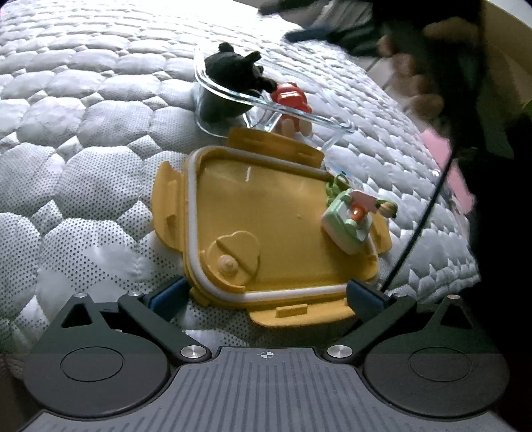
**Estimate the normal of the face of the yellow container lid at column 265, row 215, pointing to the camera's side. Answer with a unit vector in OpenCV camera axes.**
x=0.45, y=-0.53, z=-0.72

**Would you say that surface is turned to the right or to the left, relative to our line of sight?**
Right

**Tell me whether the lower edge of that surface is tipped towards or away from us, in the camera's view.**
Towards

